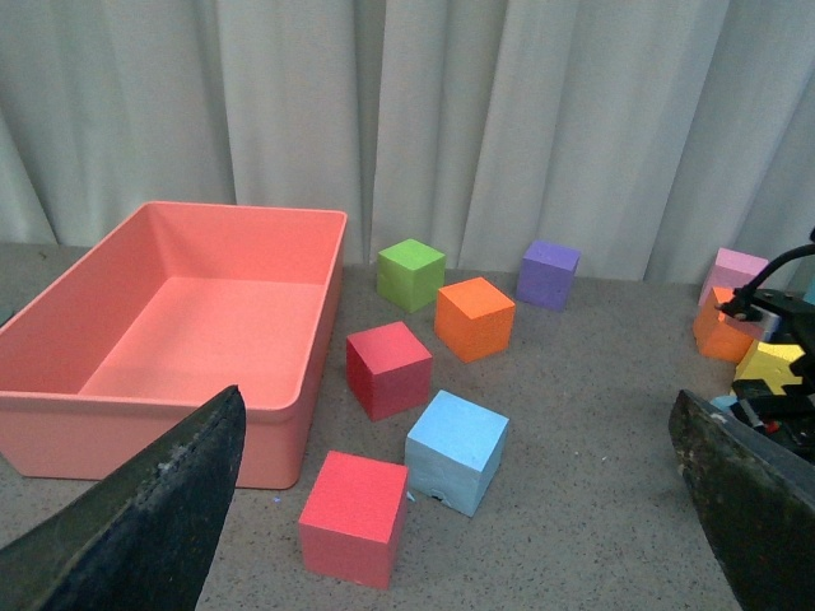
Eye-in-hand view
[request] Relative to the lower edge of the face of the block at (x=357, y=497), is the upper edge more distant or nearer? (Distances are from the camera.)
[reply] More distant
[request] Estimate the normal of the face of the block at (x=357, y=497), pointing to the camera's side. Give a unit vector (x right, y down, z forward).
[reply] (0.05, -0.83, -0.56)
